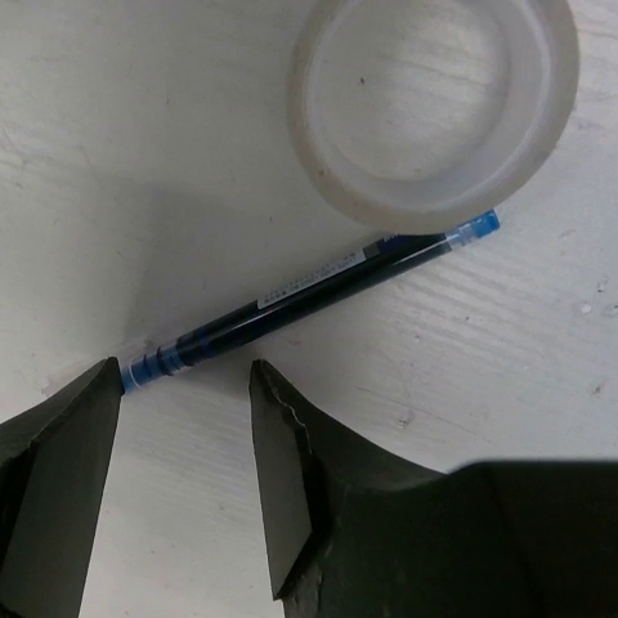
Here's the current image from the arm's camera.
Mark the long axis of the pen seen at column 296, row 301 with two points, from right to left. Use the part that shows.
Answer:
column 494, row 212 and column 121, row 380
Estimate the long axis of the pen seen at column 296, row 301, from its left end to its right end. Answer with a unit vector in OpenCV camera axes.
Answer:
[0.88, -0.40, -0.25]
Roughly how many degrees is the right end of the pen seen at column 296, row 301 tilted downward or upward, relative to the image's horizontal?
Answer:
Up by 24 degrees
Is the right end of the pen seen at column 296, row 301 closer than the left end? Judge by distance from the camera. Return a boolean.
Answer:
True
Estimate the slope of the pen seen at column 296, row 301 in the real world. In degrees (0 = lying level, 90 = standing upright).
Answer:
1 degree
